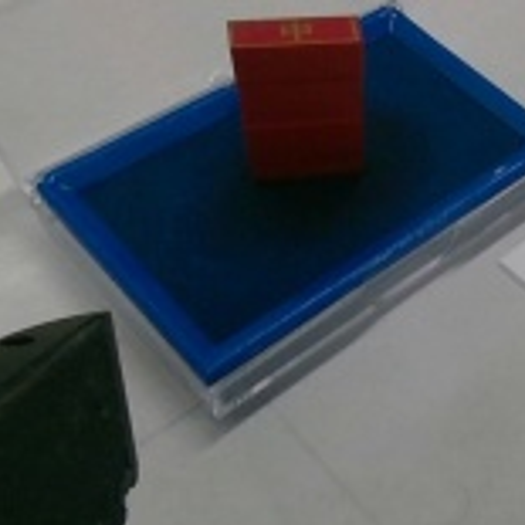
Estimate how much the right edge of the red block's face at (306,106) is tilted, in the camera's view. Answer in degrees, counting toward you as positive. -6
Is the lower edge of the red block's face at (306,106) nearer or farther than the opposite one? farther
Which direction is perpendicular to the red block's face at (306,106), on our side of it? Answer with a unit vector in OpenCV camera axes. (0.06, 0.77, -0.63)
